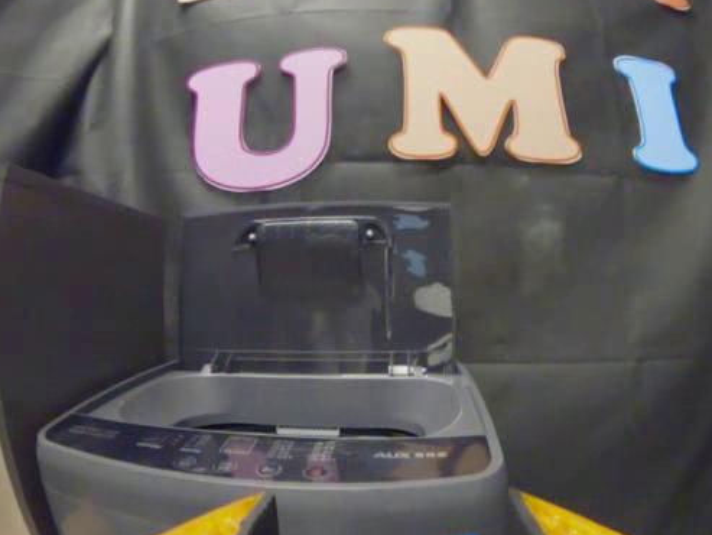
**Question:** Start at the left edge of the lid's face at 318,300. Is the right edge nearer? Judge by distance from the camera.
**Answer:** Yes.

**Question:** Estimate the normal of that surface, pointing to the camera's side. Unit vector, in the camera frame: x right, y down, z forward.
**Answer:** [-0.14, -0.11, -0.98]

